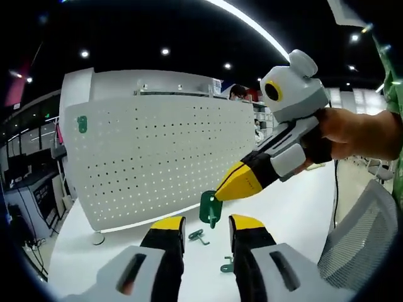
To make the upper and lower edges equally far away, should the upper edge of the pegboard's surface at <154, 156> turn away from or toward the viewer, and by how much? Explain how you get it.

Normal (right, down, forward): [0.54, 0.08, -0.84]
Result: turn it 7 degrees away from the viewer

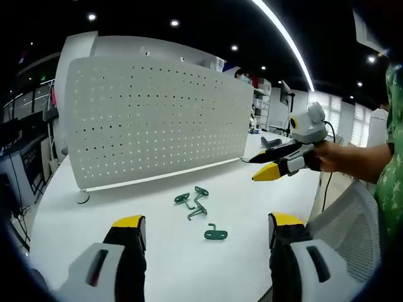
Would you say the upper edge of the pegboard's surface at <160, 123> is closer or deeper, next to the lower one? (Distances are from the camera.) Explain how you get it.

Normal (right, down, forward): [0.58, 0.31, -0.75]
Result: closer

